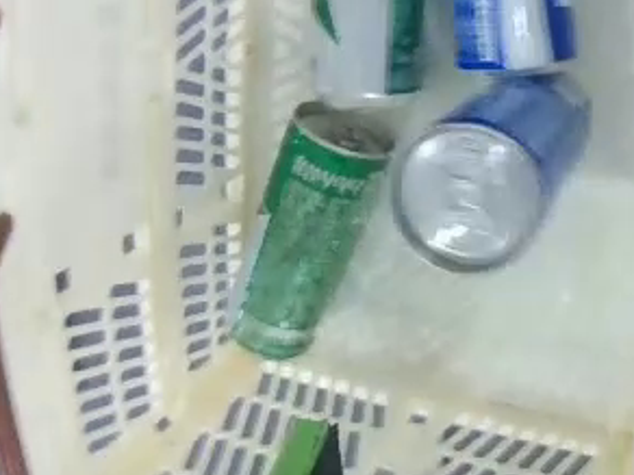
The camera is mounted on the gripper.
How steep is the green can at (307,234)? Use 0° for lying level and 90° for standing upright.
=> 1°.
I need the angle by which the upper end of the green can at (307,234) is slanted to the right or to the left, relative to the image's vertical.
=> 17° to the right.
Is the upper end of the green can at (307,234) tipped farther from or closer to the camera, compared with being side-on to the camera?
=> Closer to the camera.
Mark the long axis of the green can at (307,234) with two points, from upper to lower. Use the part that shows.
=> (346,110) and (271,358)
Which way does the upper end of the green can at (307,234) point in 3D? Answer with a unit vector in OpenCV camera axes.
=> [0.26, -0.83, -0.49]
